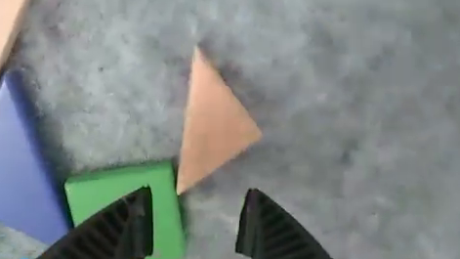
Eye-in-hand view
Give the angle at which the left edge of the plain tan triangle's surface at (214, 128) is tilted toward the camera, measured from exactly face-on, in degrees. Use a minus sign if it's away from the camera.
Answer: 7
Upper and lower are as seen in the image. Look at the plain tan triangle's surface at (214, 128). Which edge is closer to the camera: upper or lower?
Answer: Upper
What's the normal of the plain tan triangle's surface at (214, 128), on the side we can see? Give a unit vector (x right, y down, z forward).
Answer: [0.14, 0.36, -0.92]
